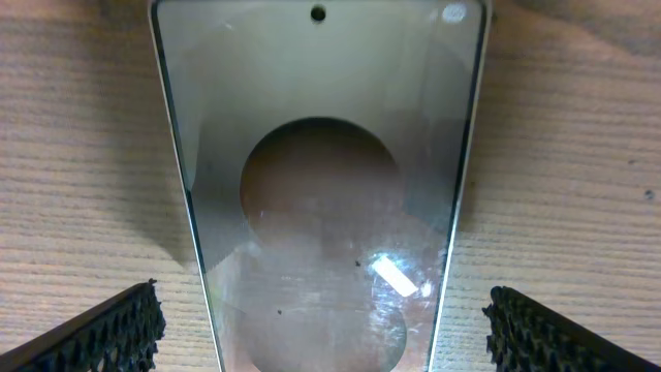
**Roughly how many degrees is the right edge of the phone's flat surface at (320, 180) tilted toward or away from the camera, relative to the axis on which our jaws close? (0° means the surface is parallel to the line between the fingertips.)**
away by 1°

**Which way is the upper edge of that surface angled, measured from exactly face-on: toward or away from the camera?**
toward

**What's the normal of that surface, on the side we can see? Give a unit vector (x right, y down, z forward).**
[0.01, 0.40, -0.92]

